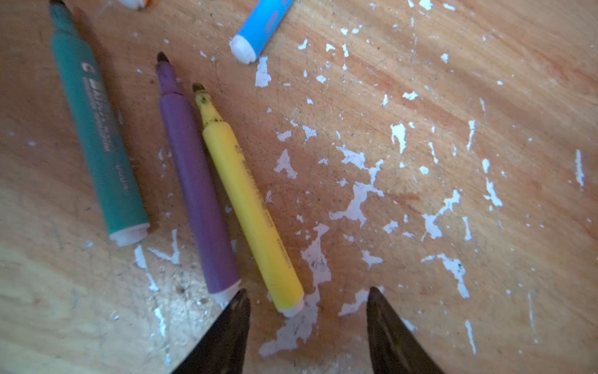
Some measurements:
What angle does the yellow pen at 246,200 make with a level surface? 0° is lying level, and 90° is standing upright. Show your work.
Ends: lower 295,314; upper 196,82
Axis, upper to lower (right, down, forward): (0.43, 0.90, -0.04)
Up: (0.16, -0.11, -0.98)
Result: 1 degree
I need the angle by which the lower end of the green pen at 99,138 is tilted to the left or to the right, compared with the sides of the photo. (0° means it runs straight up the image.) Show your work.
Ends: lower 133,243; upper 56,0
Result: Right by 17 degrees
